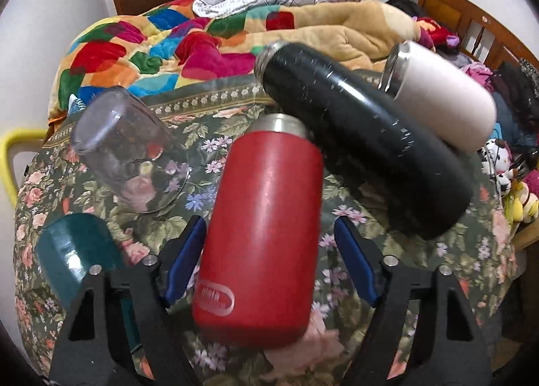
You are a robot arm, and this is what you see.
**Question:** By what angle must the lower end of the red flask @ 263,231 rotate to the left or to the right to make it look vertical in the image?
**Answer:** Turn it 10 deg right

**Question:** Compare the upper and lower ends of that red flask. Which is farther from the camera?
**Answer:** Upper

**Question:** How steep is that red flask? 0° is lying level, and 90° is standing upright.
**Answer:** 2 deg

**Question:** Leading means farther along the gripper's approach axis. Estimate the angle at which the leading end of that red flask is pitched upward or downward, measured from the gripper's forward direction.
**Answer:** 44 deg up

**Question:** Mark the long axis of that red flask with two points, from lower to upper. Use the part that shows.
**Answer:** 243,346 and 282,113

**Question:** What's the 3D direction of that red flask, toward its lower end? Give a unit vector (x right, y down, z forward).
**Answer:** [-0.15, 0.91, -0.38]

